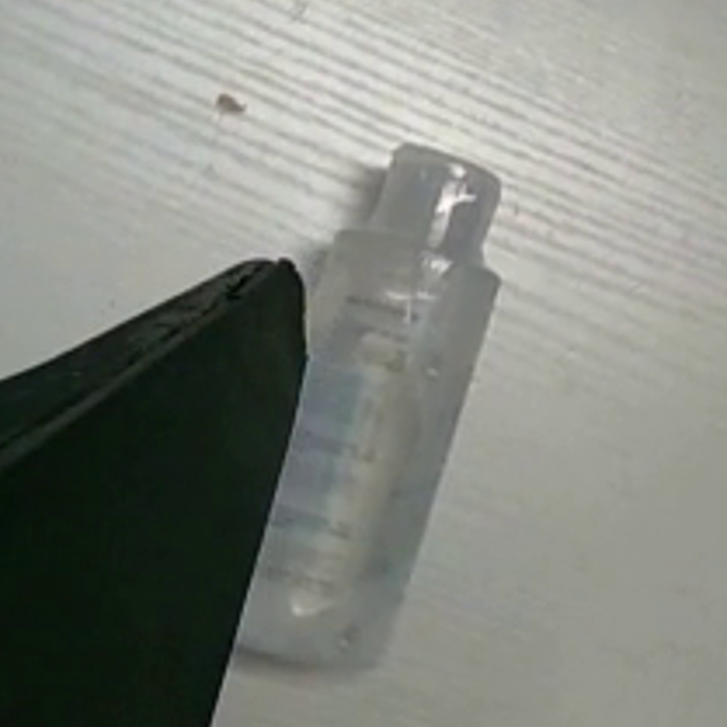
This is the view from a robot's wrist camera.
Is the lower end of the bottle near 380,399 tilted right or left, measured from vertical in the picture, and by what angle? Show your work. Ends: lower 313,667; upper 443,152
Result: left by 14 degrees
